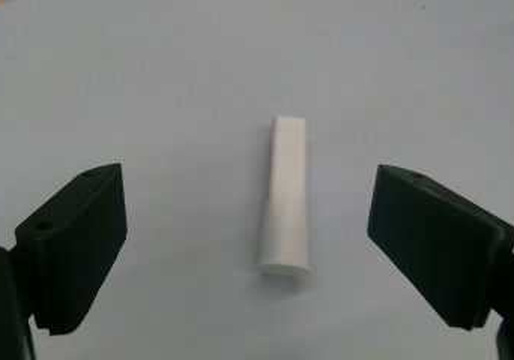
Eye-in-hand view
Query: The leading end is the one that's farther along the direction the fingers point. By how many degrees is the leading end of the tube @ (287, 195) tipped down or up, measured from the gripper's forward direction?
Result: up by 42 deg
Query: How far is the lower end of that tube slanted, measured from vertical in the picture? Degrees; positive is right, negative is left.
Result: -2
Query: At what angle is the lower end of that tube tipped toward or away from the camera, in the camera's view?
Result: toward by 30 deg
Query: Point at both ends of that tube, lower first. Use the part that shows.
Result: (285, 276) and (289, 116)
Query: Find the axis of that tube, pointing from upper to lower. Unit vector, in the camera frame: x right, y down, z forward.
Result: (-0.07, 0.86, -0.51)
